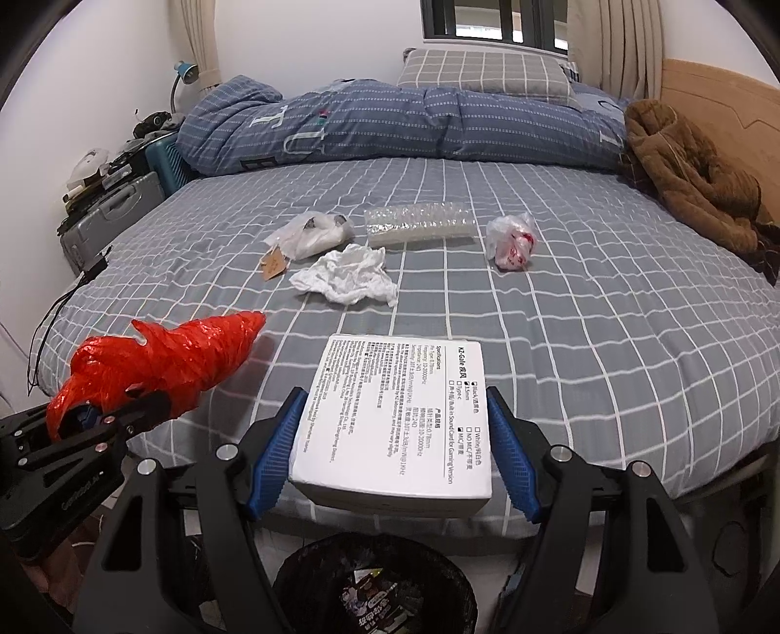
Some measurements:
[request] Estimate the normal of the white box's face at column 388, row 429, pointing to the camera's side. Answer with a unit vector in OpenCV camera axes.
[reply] (-0.05, -0.73, -0.68)
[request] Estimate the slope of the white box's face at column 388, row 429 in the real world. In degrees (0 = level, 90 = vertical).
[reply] 1 degree
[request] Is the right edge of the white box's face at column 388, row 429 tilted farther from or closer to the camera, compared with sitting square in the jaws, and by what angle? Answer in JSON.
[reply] {"direction": "closer", "degrees": 2}
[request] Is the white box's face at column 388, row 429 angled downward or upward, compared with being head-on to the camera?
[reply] Up
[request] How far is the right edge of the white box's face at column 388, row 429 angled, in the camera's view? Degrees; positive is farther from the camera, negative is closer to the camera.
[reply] -4
